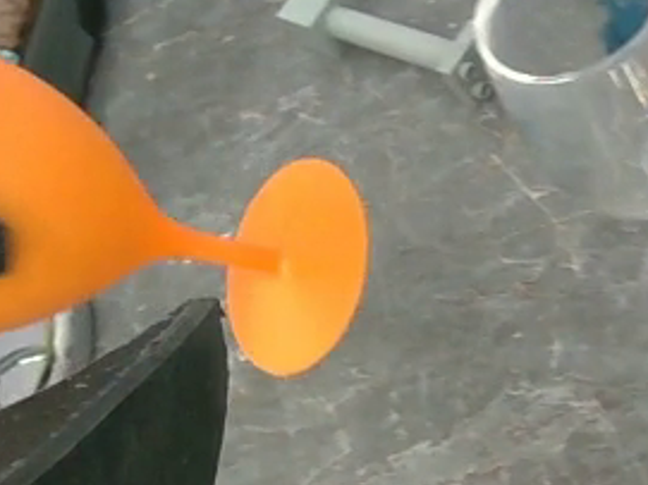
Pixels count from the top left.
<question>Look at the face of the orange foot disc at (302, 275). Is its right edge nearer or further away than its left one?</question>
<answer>nearer</answer>
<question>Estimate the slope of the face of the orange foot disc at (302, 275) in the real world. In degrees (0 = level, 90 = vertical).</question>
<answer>16°</answer>
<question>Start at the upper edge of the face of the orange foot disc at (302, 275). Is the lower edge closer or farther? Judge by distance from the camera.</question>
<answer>closer</answer>
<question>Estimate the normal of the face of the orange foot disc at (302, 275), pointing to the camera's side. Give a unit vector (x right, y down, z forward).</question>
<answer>(-0.61, -0.18, -0.77)</answer>
